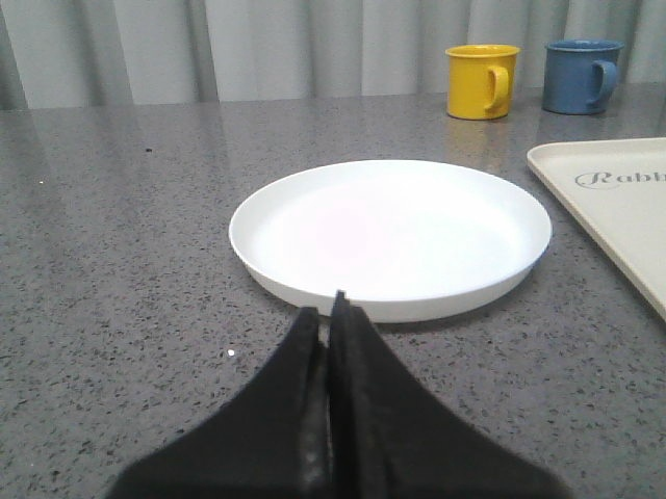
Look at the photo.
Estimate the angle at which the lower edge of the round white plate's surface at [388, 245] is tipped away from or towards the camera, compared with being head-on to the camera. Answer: 61 deg towards.
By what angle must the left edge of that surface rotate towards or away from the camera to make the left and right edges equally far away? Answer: 0 deg.
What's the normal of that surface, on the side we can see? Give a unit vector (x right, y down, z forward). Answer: [-0.05, -0.87, -0.49]
